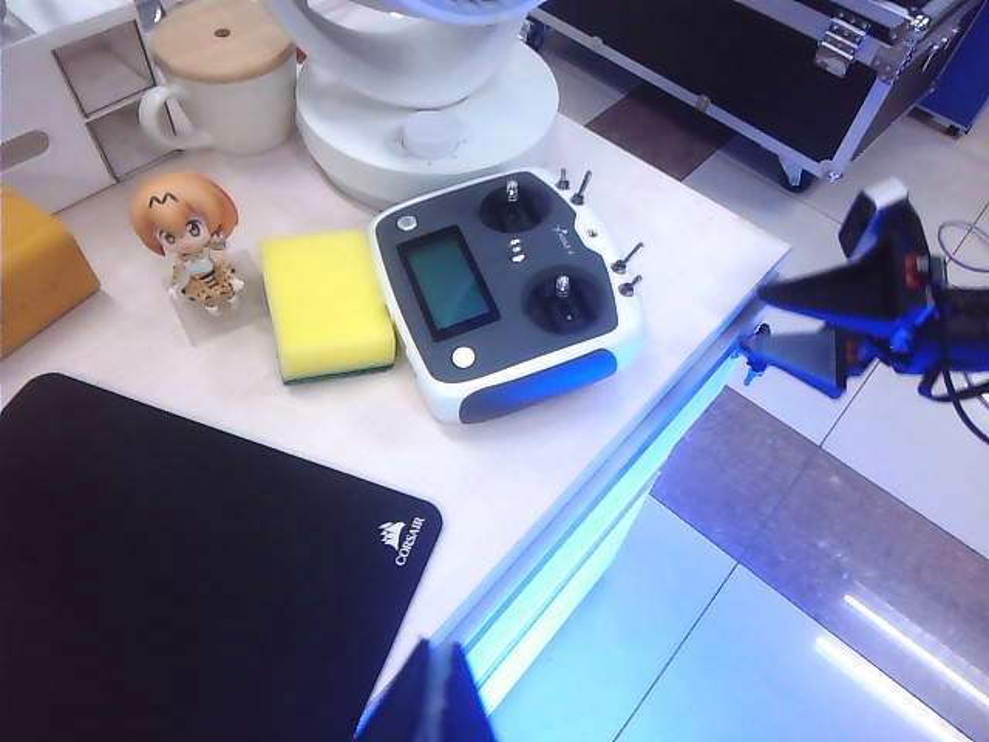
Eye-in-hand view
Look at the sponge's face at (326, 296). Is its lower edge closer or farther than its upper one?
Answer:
closer
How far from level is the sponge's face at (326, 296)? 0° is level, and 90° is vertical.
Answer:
2 degrees
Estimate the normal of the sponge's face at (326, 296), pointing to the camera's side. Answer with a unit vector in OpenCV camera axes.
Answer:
(0.08, -0.55, -0.83)
